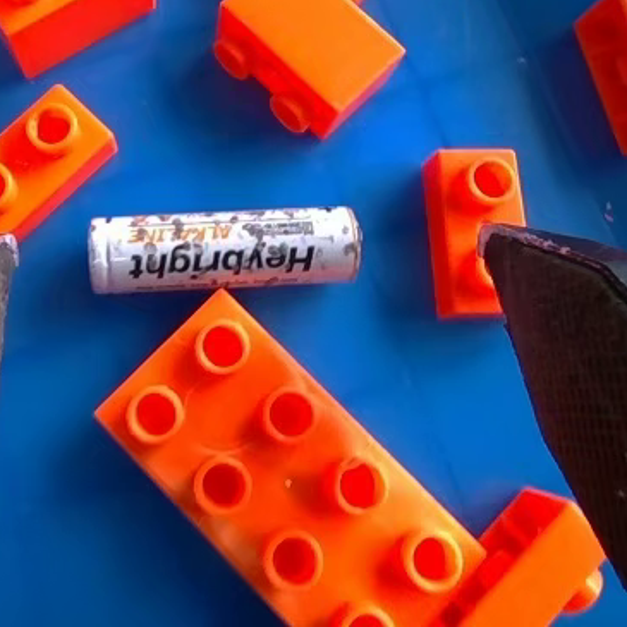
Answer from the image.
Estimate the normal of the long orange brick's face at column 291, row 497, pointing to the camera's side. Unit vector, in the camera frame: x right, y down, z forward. [0.21, -0.13, -0.97]
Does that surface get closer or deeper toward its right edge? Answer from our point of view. Deeper.
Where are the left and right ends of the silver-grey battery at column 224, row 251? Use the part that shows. column 89, row 258 and column 362, row 244
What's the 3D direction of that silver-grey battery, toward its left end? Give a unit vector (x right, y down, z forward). [-0.97, 0.07, -0.24]
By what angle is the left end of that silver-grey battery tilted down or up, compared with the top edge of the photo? Down by 3 degrees.
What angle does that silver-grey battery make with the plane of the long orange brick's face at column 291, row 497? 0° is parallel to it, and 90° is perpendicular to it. 1 degree.
